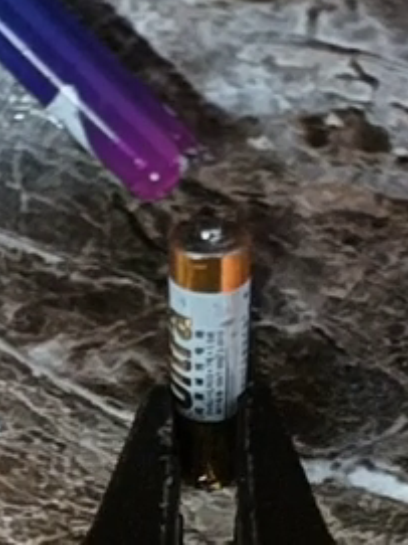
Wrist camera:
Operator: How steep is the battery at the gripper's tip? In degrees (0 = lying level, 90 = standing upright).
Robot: 1 deg
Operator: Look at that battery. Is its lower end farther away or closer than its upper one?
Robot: farther away
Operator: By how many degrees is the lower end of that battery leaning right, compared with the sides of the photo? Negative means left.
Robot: -1
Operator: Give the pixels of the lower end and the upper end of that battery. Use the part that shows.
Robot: <205, 487> and <209, 218>
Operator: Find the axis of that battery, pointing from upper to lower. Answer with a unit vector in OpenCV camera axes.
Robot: (-0.01, 0.87, 0.50)
